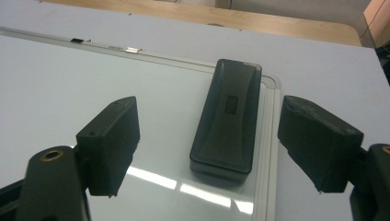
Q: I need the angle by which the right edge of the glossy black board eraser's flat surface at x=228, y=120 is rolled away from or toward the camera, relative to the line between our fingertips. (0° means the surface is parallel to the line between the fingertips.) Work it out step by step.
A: Normal (right, down, forward): [-0.01, -0.58, -0.81]
Line between the fingertips: [1.00, 0.01, 0.01]
Result: 1 degree toward
